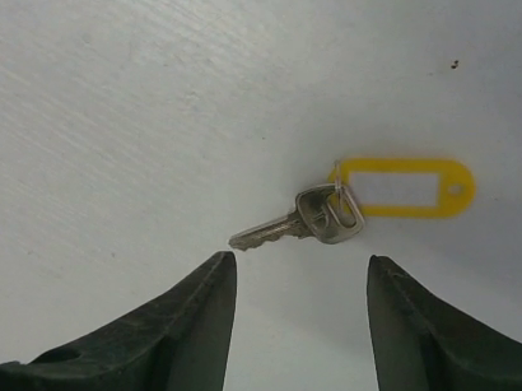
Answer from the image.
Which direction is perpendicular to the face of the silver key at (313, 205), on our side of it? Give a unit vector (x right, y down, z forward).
[-0.27, 0.50, -0.82]
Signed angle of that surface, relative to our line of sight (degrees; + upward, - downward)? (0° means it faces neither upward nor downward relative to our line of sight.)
-32
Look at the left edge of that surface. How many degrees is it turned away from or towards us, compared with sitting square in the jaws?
11 degrees away from us
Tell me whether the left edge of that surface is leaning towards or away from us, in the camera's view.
away from us
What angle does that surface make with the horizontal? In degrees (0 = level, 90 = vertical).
3 degrees
